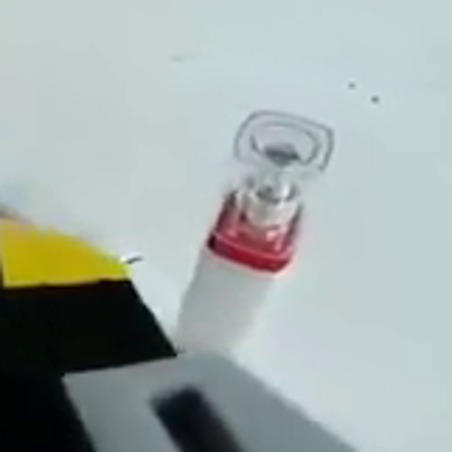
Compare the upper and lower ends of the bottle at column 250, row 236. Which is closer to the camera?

upper

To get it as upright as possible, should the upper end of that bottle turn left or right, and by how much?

turn it 2° left

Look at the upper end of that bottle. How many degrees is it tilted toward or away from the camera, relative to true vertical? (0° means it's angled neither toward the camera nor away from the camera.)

18° away

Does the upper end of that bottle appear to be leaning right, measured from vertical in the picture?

yes

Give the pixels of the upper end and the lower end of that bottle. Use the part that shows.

column 292, row 115 and column 196, row 353

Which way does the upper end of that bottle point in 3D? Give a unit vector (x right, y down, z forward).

x=0.30, y=-0.87, z=-0.39

